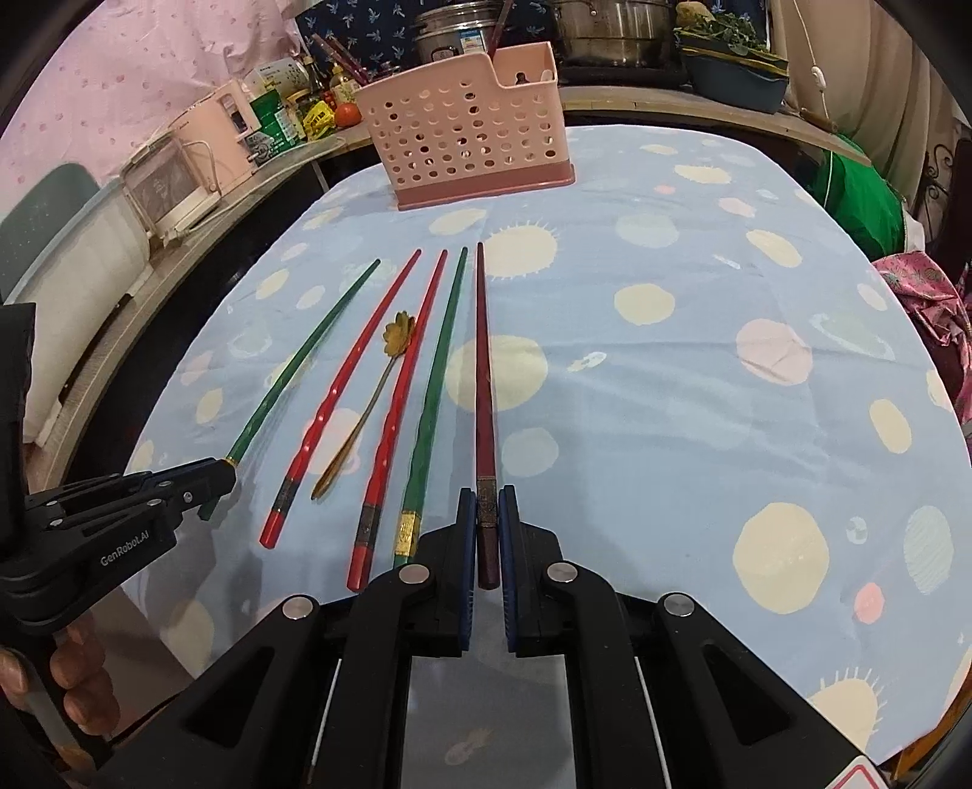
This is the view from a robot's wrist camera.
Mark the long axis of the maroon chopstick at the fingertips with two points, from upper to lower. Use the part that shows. (479, 242) and (490, 590)
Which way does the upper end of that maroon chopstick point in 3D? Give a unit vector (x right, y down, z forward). x=-0.02, y=-0.68, z=0.74
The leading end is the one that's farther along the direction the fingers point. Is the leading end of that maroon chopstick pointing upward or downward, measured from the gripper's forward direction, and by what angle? Upward by 30°
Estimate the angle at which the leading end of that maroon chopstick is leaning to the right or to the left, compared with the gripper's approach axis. To the left by 2°
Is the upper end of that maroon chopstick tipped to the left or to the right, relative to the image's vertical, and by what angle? To the left by 2°
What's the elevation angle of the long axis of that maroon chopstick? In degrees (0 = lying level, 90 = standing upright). 10°
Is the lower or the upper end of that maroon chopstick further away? The upper end
